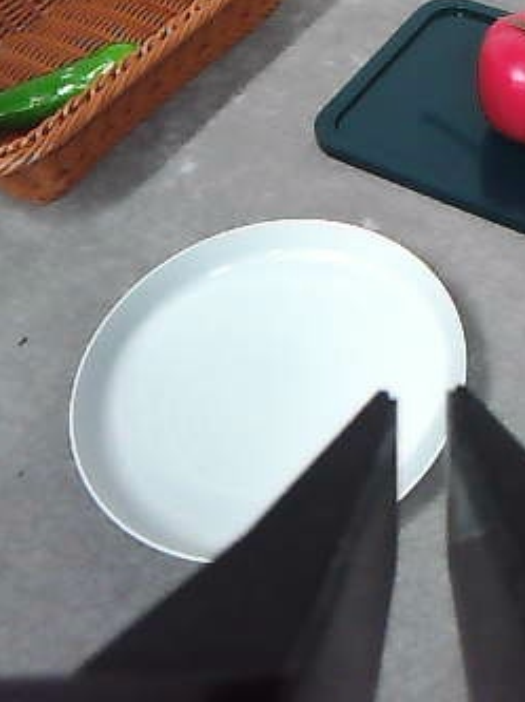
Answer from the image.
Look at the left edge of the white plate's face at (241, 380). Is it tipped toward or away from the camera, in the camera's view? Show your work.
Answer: Normal (right, down, forward): [-0.21, -0.53, -0.82]
Result: Away from the camera.
